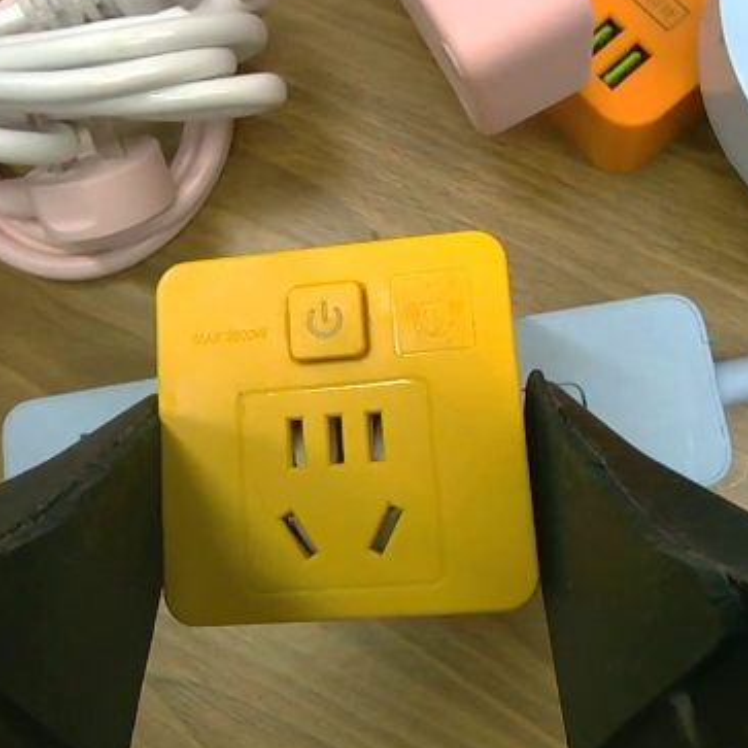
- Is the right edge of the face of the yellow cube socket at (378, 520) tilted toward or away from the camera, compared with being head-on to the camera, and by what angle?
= 8° toward
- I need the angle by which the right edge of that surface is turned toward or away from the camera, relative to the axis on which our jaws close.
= 7° toward
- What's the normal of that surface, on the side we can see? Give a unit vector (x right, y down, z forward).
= x=-0.14, y=-0.05, z=-0.99
